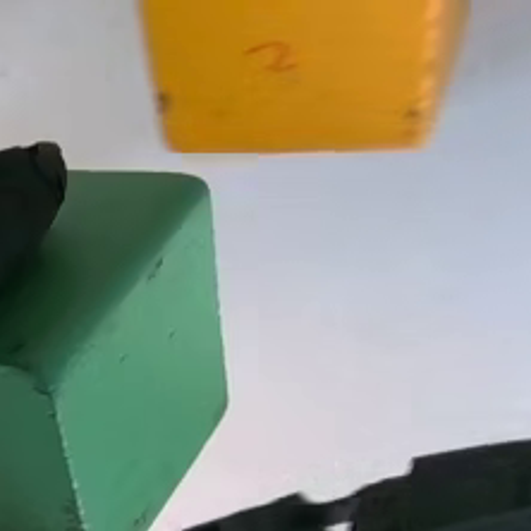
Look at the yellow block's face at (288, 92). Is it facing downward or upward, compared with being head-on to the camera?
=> Down
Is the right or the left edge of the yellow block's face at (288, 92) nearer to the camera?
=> Right
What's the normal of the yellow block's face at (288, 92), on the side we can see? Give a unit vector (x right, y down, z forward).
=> (-0.21, 0.77, -0.61)
